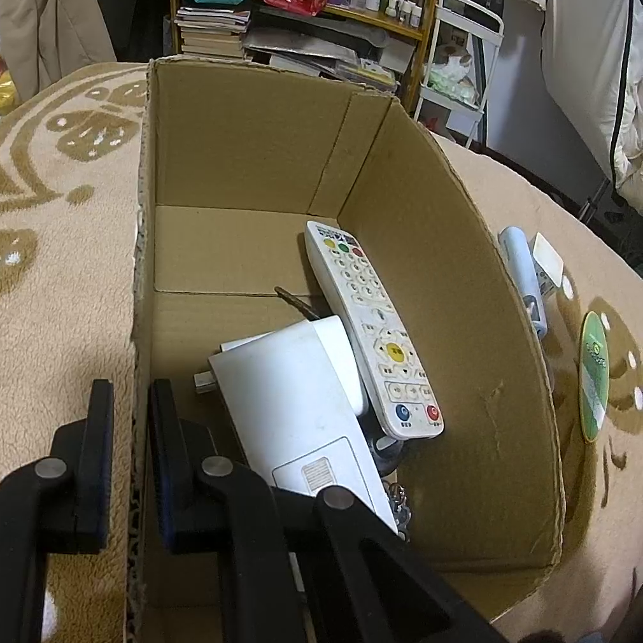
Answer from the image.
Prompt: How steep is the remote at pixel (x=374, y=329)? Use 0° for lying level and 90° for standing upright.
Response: 8°

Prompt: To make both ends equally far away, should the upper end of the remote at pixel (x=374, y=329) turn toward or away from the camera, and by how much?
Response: turn it 33° toward the camera

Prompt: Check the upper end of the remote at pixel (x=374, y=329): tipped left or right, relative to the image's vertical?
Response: left

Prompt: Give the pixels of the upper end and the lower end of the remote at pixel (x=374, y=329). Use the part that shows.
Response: (x=316, y=218) and (x=419, y=445)

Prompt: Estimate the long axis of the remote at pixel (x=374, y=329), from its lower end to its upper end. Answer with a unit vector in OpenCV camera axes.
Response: x=-0.32, y=-0.76, z=0.56

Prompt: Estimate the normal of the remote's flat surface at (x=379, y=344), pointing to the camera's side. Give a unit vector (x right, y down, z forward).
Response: x=0.46, y=-0.64, z=-0.62

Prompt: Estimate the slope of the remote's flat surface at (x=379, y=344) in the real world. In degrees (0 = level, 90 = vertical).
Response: 15°

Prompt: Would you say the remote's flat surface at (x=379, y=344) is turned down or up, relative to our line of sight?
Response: up

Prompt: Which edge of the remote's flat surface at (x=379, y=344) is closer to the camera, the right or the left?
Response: the left edge

